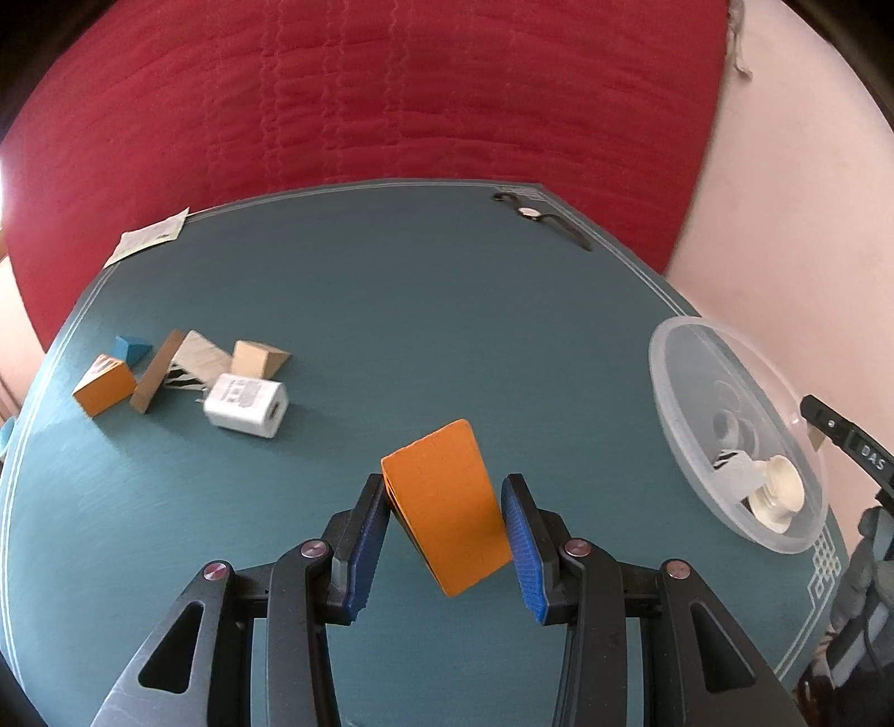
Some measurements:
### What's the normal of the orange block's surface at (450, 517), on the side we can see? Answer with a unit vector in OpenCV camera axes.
[0.38, 0.01, -0.93]

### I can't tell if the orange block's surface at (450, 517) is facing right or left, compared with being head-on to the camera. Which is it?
right

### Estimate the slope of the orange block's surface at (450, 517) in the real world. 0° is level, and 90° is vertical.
46 degrees

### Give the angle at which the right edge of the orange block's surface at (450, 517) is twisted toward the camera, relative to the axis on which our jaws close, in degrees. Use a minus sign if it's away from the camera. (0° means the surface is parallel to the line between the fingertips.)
-22

